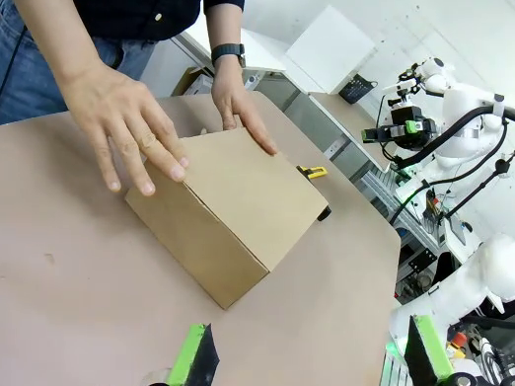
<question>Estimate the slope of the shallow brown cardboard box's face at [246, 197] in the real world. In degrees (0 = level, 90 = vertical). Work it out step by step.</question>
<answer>Normal (right, down, forward): (0.59, -0.66, -0.47)
Up: (0.60, -0.64, -0.48)
Result: 1°</answer>
